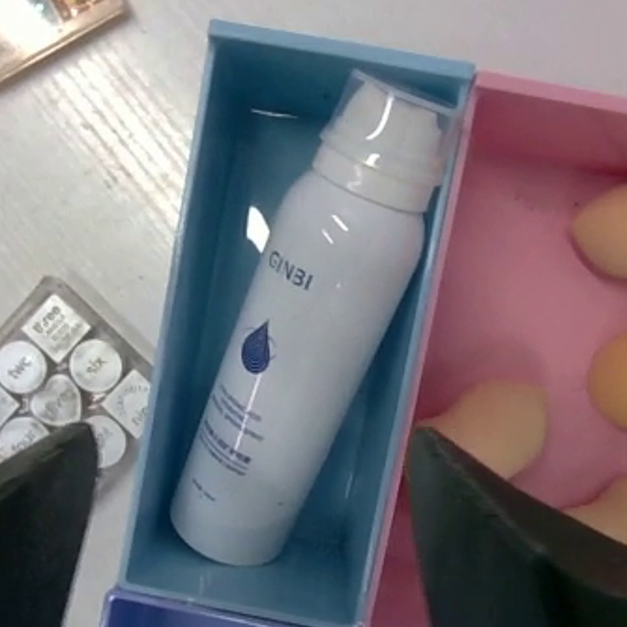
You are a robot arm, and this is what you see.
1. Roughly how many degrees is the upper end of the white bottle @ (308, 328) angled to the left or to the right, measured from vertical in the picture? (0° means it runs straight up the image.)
22° to the right
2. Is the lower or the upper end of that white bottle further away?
the lower end
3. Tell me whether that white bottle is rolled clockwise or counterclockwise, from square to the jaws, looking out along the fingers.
clockwise
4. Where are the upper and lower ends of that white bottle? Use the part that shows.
(402, 88) and (215, 562)
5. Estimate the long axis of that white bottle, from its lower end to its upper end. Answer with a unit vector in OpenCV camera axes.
(0.35, -0.89, -0.29)
